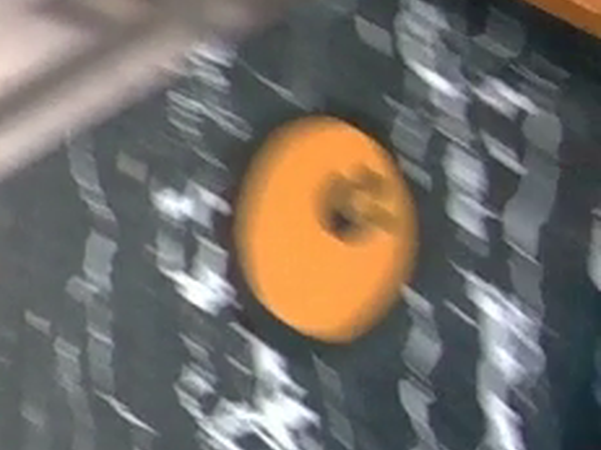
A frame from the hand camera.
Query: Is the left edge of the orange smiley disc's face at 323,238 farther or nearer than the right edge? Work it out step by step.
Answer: Normal (right, down, forward): (0.76, -0.06, -0.65)
Result: nearer
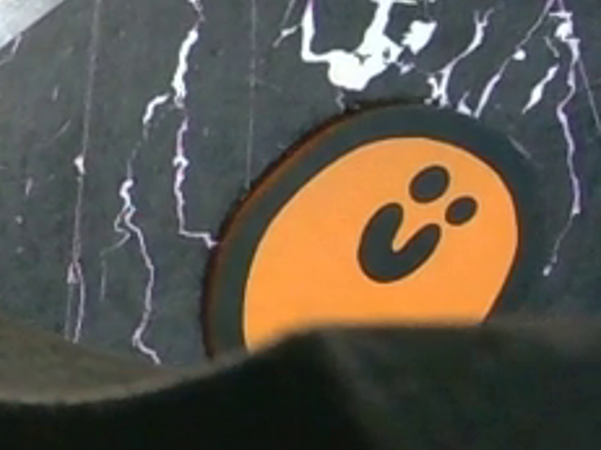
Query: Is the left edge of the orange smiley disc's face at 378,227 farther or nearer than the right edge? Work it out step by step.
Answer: Normal (right, down, forward): (0.58, 0.46, -0.67)
Result: nearer
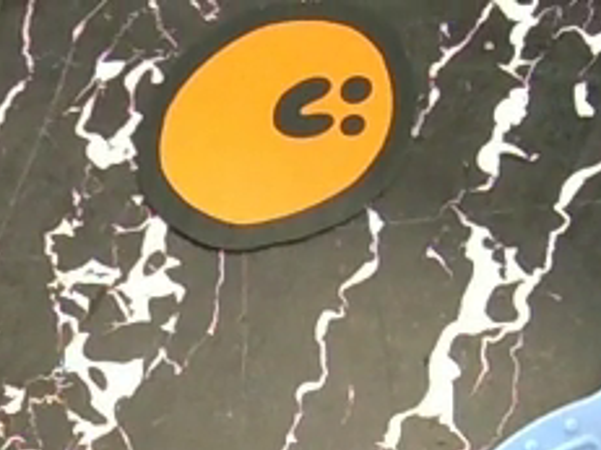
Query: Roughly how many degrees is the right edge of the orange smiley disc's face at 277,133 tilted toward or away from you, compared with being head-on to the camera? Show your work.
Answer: Normal (right, down, forward): (0.06, -0.45, -0.89)
Result: away from me by 2 degrees
